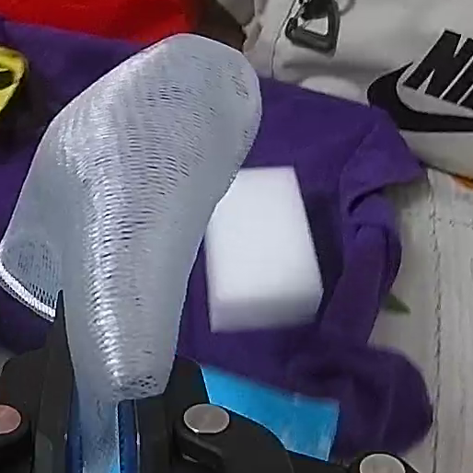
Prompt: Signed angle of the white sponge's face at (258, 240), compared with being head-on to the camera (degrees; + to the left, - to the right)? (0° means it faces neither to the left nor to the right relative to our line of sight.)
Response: -2

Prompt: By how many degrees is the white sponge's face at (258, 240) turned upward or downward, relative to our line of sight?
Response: 35° upward

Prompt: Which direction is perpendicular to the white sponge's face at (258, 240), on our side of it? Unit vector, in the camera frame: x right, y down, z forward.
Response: [0.00, -0.58, -0.82]

